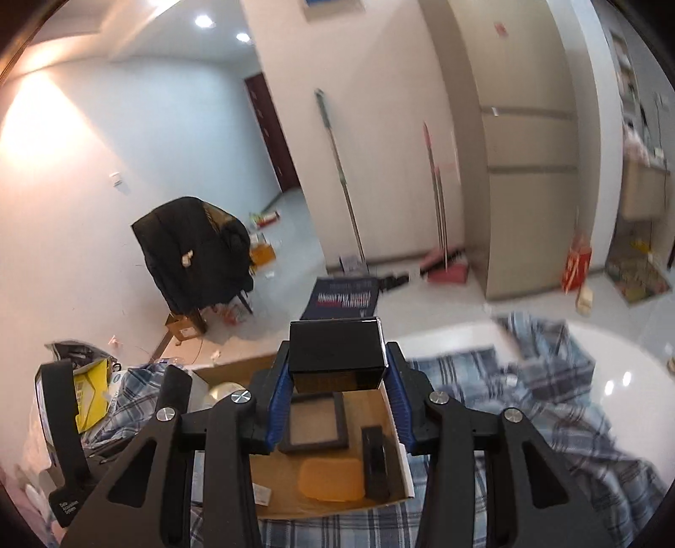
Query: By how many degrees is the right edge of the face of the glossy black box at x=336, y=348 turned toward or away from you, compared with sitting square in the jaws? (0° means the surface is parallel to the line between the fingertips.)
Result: 2° toward.
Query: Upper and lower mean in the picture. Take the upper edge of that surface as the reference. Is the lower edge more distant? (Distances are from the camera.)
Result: No.
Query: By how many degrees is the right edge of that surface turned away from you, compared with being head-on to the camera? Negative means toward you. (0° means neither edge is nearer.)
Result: -2
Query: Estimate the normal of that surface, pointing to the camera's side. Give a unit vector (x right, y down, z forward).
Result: [-0.03, -0.65, -0.76]
